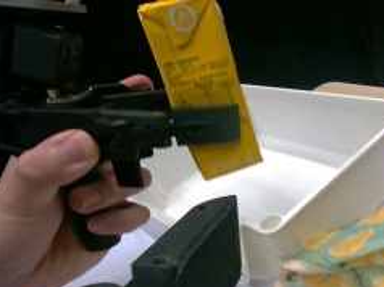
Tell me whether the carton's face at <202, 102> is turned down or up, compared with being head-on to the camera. Down.
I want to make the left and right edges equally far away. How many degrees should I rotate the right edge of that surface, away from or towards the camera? Turn it away from the camera by 1°.
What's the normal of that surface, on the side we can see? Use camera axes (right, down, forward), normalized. x=-0.04, y=0.29, z=-0.96
